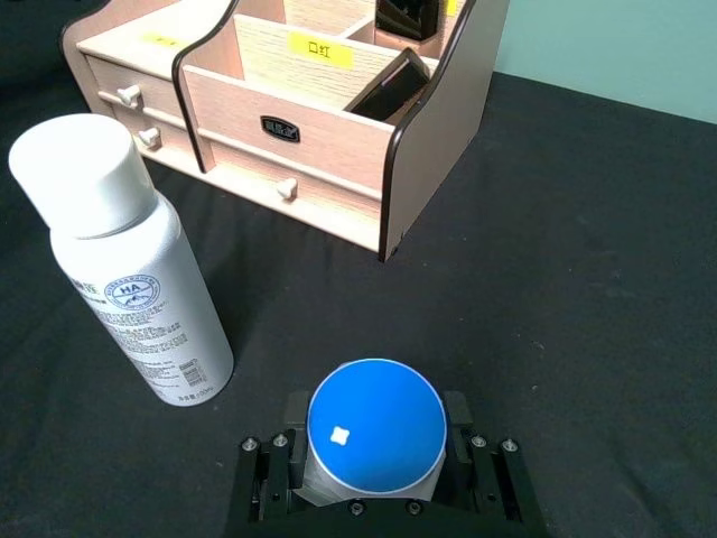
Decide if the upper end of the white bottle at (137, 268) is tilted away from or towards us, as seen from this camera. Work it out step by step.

Ends: upper (52, 119); lower (212, 396)
Axis, lower to upper (right, down, forward): (-0.05, -0.70, -0.71)
Result: Towards us

